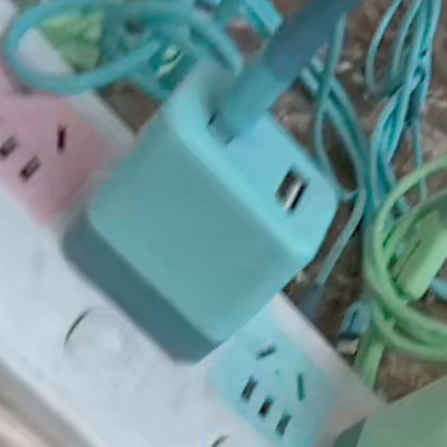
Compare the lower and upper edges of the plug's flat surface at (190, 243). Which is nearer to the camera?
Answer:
The upper edge
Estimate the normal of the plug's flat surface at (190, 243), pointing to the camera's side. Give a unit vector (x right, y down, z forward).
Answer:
[-0.34, 0.50, -0.80]
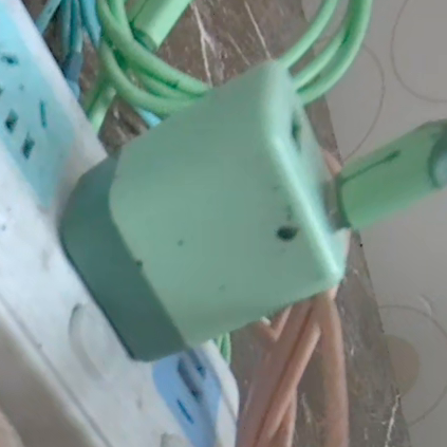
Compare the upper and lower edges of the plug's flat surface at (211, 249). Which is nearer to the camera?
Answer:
The upper edge
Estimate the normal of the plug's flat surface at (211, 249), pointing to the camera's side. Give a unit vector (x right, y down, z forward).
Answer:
[-0.02, 0.51, -0.86]
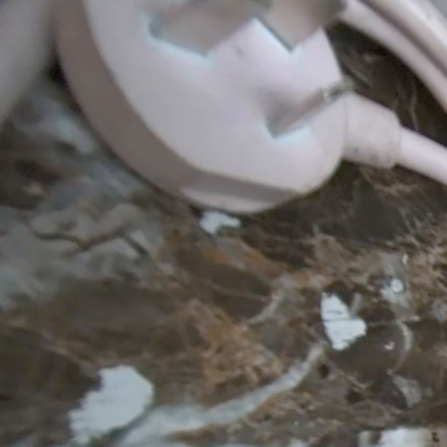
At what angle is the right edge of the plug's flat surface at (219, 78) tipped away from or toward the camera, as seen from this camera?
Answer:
Away from the camera by 23 deg
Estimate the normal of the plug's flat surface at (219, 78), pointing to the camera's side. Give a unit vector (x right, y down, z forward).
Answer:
[0.35, -0.14, -0.93]
